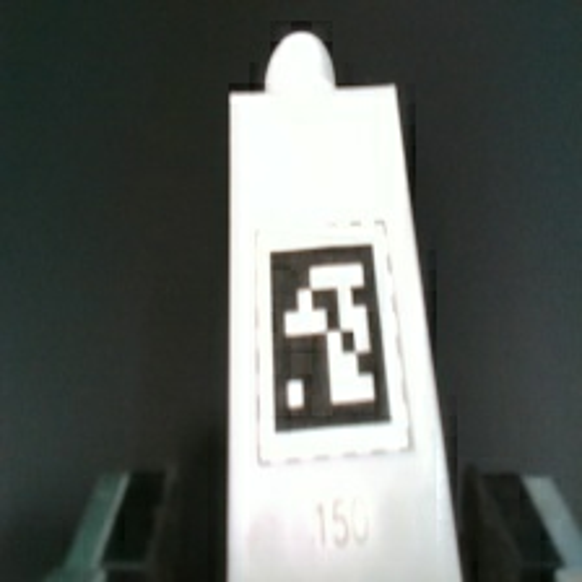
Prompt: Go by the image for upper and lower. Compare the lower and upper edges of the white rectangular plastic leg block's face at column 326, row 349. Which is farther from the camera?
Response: the upper edge

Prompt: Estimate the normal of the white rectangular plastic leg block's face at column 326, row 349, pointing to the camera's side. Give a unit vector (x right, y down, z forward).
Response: x=0.01, y=-0.47, z=-0.88

